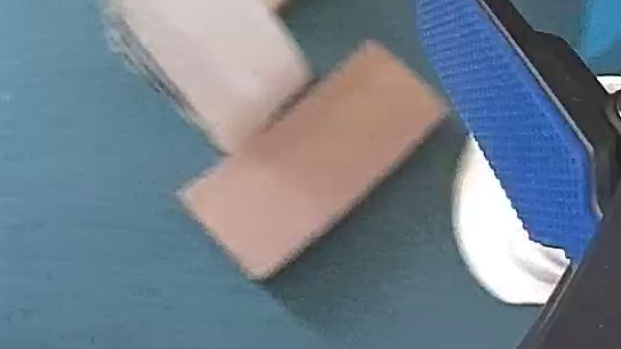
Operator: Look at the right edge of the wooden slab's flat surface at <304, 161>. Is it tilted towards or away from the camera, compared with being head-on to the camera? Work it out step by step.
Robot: Normal (right, down, forward): [0.16, -0.19, -0.97]
Result: away from the camera
